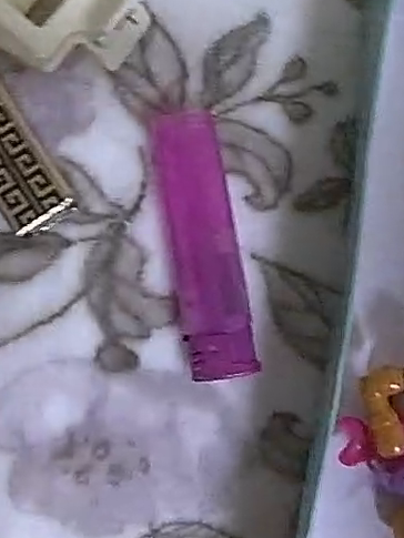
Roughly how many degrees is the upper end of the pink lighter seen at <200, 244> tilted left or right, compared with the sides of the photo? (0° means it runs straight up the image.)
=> 10° left
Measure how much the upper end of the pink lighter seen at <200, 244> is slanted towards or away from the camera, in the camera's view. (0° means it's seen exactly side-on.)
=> 4° away from the camera
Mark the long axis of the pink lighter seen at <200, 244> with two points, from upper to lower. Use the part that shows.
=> <176, 107> and <224, 381>
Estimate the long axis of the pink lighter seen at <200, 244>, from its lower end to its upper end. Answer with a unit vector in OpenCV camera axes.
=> (-0.17, -0.98, 0.03)
